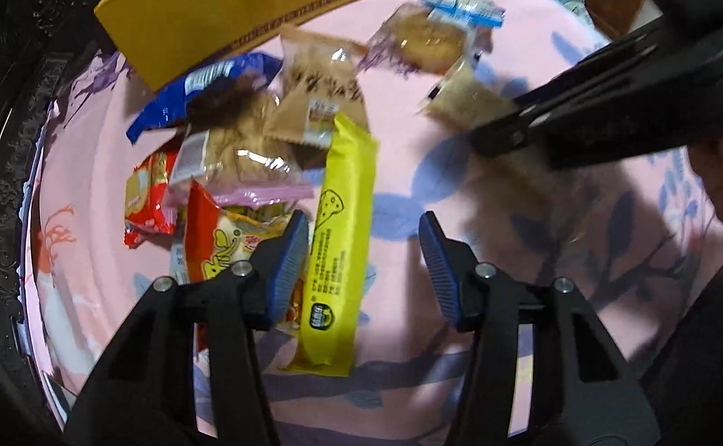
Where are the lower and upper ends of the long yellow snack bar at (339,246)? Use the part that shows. (323,375) and (357,115)
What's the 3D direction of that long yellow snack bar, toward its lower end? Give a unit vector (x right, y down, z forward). x=-0.10, y=0.96, z=-0.26
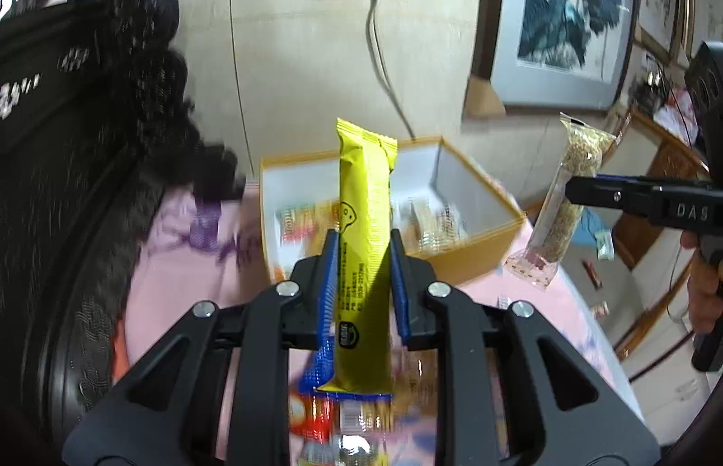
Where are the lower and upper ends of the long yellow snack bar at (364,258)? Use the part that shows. (361,393) and (365,119)
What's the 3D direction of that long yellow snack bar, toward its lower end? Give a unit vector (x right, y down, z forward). x=-0.01, y=0.98, z=-0.21
